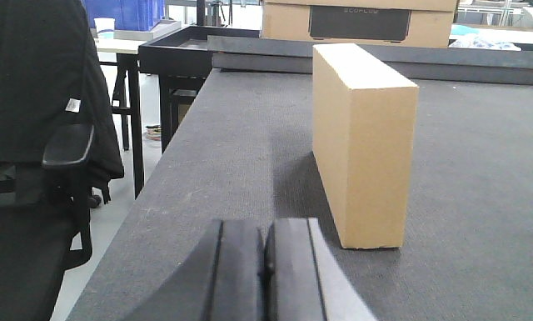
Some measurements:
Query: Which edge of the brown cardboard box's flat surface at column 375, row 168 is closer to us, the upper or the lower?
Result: upper
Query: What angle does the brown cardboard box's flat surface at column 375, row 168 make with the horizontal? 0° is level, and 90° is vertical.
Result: 88°
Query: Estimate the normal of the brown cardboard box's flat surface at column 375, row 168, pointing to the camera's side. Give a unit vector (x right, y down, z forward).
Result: [0.06, 0.39, -0.92]
